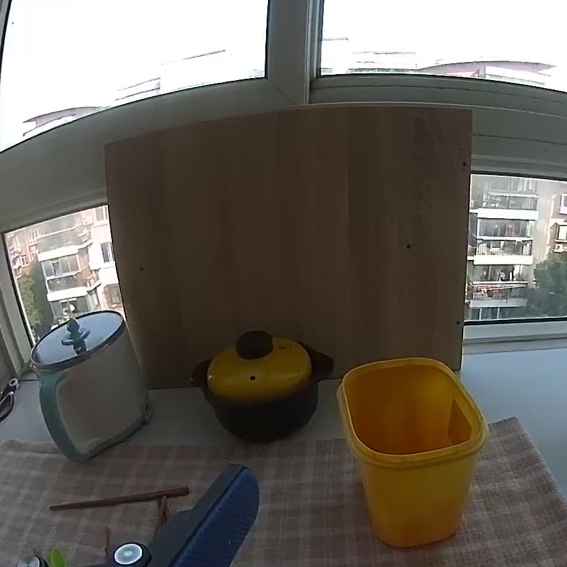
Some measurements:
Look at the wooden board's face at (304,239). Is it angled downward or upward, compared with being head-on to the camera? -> Down.
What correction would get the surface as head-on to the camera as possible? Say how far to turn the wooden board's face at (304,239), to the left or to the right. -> Turn it 5° right.
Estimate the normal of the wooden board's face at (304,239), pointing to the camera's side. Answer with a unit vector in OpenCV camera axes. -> (-0.13, 0.28, -0.95)
